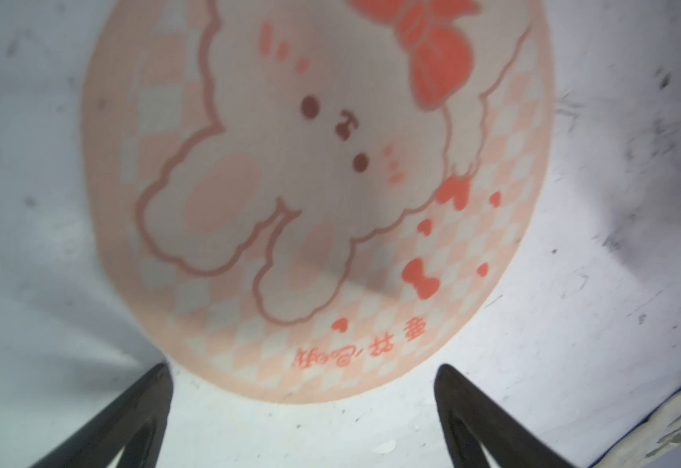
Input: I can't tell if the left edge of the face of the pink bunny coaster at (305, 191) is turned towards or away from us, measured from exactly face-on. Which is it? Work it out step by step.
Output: Normal (right, down, forward): x=0.42, y=0.35, z=-0.84
Result: towards us
